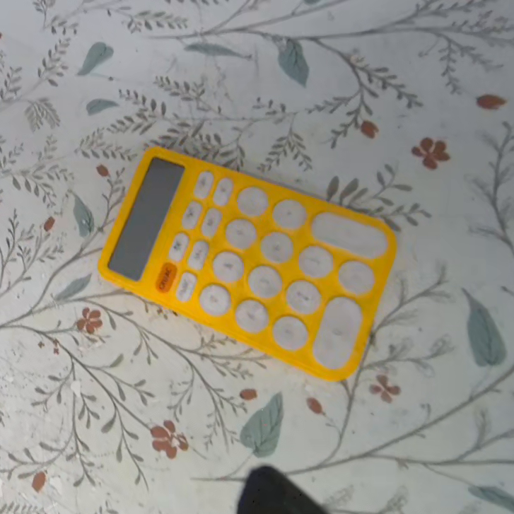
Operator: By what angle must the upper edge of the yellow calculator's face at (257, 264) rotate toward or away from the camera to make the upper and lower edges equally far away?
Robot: Turn it 13° toward the camera
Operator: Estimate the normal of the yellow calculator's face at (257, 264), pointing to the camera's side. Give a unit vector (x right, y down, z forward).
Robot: [0.15, -0.23, -0.96]
